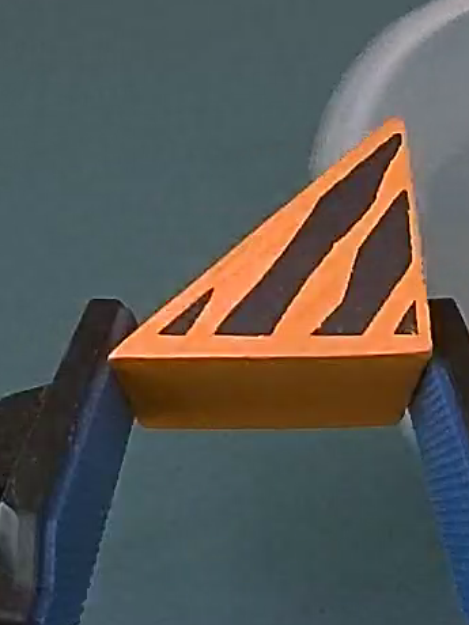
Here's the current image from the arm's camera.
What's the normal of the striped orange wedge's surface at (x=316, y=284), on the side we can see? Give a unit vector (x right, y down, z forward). [-0.12, -0.65, -0.75]
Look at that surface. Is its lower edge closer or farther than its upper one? Closer
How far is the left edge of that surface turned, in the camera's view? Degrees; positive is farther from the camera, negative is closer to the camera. 4
